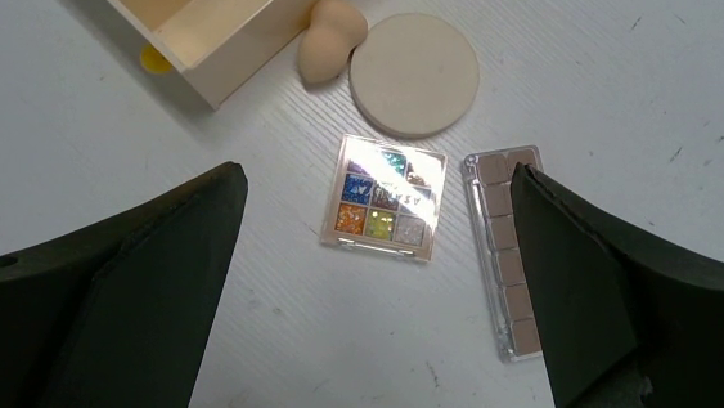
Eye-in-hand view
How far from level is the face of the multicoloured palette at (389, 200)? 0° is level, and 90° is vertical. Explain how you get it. Normal (right, down, forward): x=0.04, y=-0.10, z=-0.99
Up: x=0.05, y=-0.09, z=-1.00
Result: 1 deg
